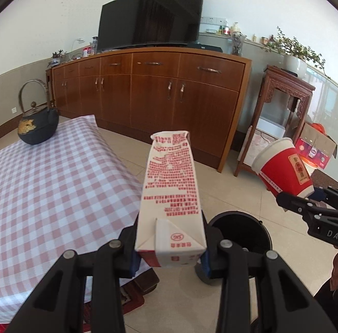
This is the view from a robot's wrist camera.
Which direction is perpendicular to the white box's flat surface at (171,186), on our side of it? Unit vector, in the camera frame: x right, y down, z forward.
[0.00, -0.75, -0.66]

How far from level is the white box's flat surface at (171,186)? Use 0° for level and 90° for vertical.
6 degrees

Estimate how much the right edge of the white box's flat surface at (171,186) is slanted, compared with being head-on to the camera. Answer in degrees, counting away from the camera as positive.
1

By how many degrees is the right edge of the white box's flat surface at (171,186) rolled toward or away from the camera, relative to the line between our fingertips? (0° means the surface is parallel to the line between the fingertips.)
Toward the camera by 1 degree

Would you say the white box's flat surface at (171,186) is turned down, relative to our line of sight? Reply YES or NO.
NO

